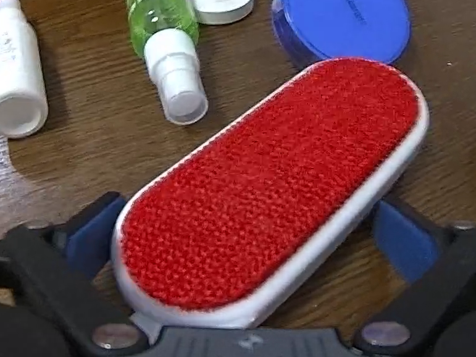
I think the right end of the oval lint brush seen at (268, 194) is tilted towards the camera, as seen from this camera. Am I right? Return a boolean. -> False
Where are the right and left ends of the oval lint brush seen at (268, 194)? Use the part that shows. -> (399, 67) and (131, 312)
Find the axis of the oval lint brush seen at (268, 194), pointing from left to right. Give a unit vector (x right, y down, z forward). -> x=0.70, y=-0.60, z=0.40
